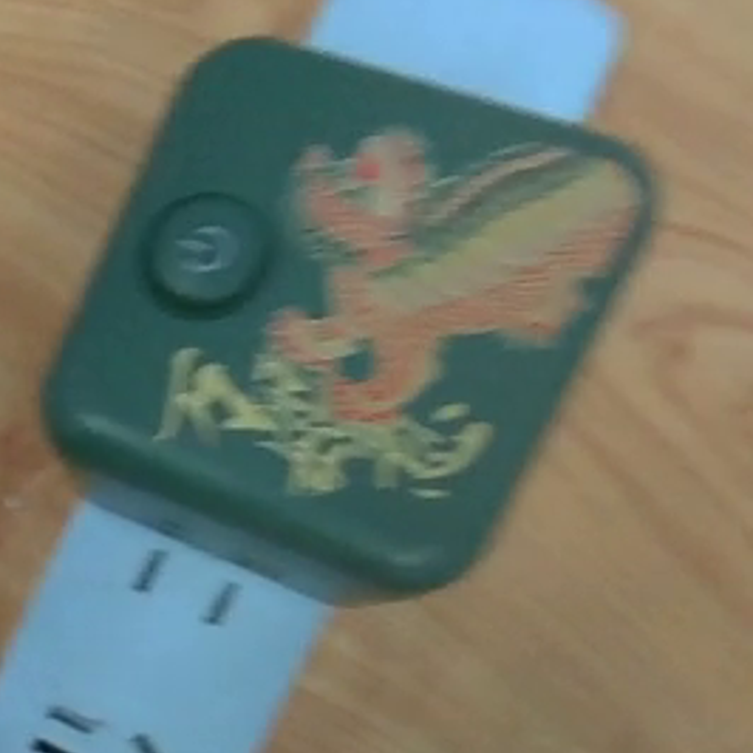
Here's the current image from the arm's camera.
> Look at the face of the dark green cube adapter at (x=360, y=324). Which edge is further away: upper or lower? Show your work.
Normal (right, down, forward): (0.14, -0.19, -0.97)
Result: the upper edge
